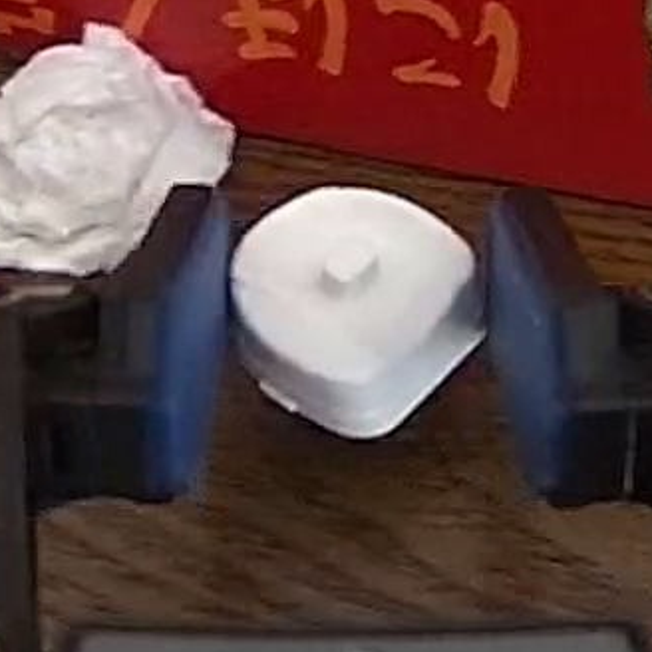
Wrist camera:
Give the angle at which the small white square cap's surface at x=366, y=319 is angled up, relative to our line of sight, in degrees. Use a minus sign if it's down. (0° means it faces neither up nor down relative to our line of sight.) 33
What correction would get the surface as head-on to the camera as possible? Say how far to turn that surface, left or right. turn it 3° left
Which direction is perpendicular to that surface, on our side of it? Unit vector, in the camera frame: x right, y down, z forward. (0.02, -0.54, -0.84)
